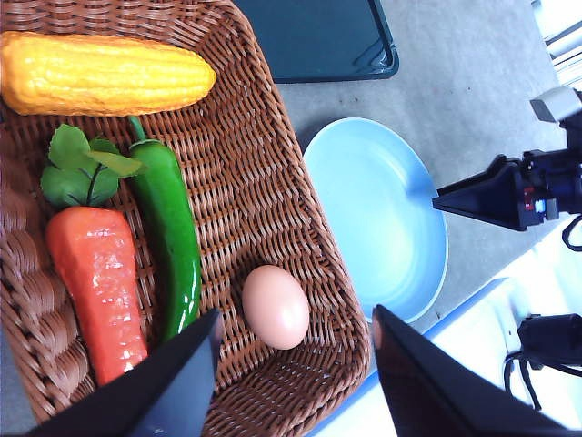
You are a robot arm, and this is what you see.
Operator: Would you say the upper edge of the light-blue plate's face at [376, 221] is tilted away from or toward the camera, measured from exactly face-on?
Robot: Away from the camera
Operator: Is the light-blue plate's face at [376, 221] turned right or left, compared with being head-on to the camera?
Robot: Right
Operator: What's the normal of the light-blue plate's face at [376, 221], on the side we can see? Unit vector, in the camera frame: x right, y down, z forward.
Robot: [0.56, -0.22, -0.80]
